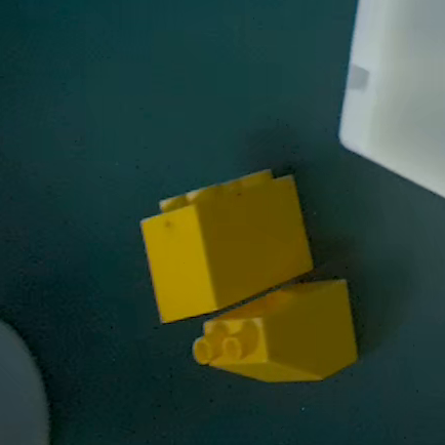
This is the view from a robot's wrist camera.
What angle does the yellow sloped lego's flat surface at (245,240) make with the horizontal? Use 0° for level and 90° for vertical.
85°.
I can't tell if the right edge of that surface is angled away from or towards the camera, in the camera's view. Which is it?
Away.
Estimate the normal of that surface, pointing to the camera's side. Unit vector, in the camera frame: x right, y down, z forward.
[0.35, -0.09, -0.93]
